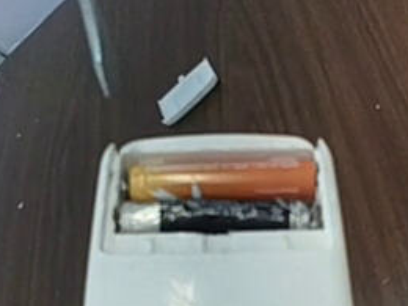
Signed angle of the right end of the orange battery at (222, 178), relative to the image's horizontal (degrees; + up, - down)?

0

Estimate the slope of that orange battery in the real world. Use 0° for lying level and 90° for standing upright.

38 deg

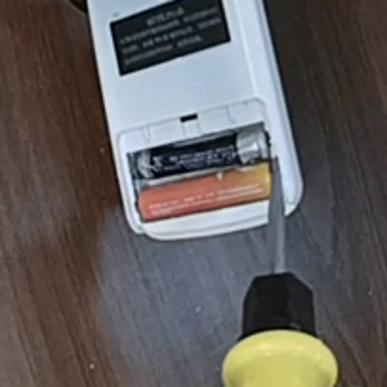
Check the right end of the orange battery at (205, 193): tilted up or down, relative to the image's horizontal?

up

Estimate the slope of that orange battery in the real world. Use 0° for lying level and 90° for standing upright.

31 deg

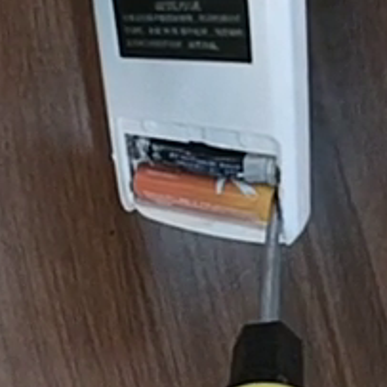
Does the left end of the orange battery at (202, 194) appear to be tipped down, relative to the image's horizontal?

no

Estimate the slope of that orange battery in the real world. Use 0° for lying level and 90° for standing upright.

37 deg

